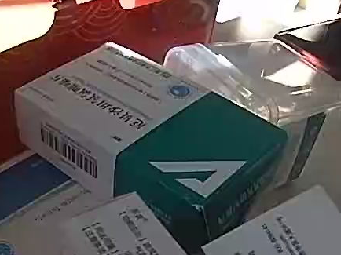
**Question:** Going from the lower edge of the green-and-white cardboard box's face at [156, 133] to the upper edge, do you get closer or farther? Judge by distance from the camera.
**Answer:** Farther

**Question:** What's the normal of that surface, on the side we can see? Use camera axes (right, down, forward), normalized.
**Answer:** (0.06, -0.77, -0.63)

